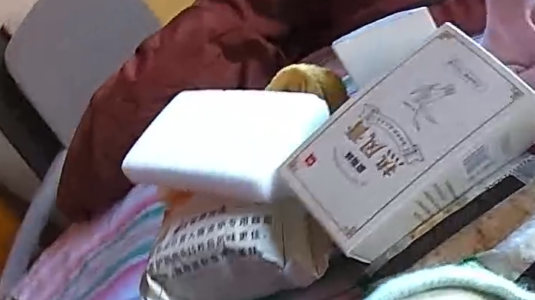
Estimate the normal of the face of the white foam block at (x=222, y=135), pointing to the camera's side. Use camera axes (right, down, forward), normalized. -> x=-0.37, y=-0.66, z=-0.65
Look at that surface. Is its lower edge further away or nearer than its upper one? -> nearer
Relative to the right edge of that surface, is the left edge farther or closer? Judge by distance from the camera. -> farther
